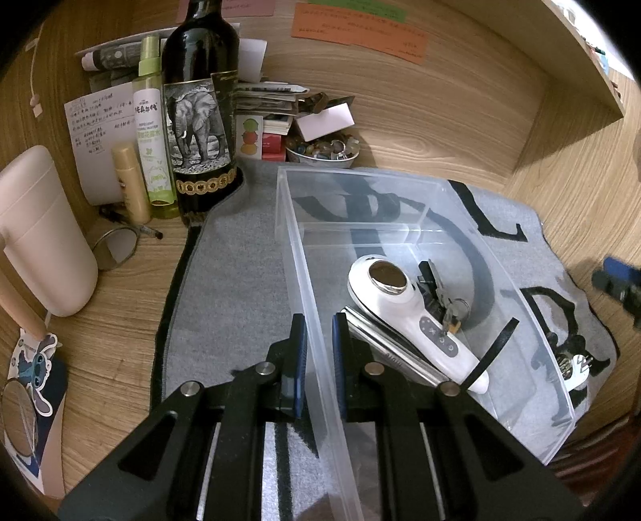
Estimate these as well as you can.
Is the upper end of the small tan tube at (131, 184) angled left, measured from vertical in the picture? Yes
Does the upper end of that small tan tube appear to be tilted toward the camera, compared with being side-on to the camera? Yes
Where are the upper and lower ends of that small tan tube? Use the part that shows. (124, 142) and (142, 225)
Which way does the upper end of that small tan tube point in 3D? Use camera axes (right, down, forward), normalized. [0.17, -0.71, -0.68]
